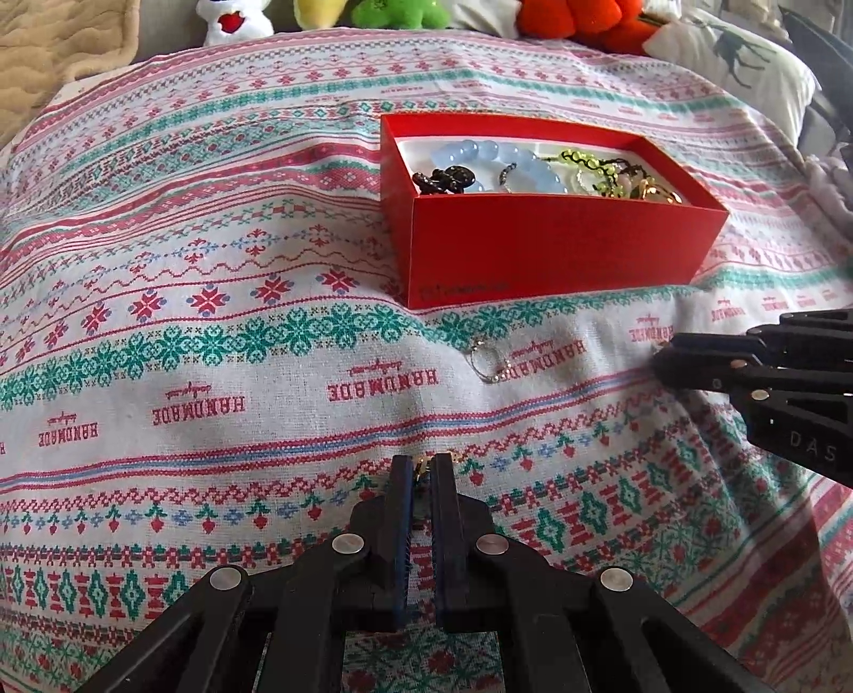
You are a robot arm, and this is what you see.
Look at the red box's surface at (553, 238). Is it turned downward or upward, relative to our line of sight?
down
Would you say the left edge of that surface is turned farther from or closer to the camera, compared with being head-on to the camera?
closer
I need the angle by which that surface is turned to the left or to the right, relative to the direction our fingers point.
right by 15 degrees
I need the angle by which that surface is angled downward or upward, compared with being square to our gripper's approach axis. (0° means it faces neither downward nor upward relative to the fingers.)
down by 37 degrees
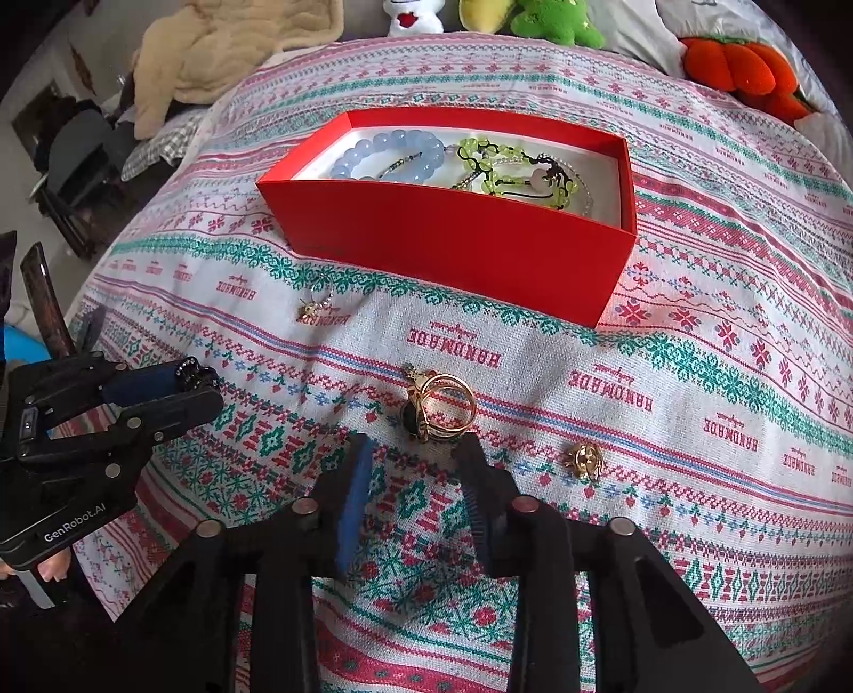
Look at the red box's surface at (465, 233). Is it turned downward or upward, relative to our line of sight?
down
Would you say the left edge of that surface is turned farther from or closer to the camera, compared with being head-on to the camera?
farther
